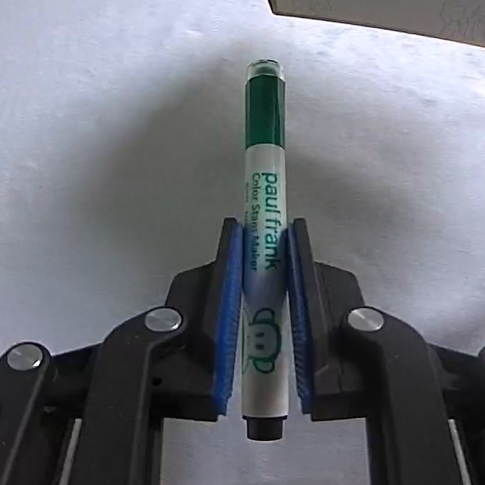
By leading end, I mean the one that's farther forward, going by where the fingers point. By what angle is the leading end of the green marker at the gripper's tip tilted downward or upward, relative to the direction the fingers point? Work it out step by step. Ends: upper (x=265, y=60); lower (x=263, y=439)
Axis, lower to upper (right, down, forward): [0.02, -0.97, 0.26]
Fingers: [0.04, -0.49, 0.87]
Result: 46° upward
